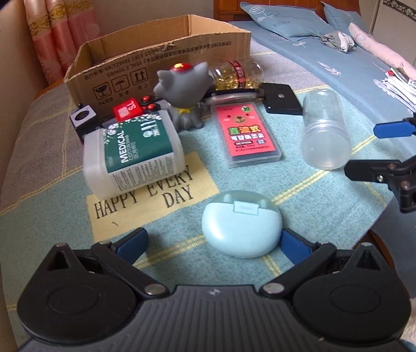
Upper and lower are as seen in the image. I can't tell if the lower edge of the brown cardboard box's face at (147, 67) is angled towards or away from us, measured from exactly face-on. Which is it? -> Away from us
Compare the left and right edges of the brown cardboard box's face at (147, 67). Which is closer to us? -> The left edge
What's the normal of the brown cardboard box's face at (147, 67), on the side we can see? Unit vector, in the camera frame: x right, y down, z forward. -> [0.46, 0.72, -0.52]
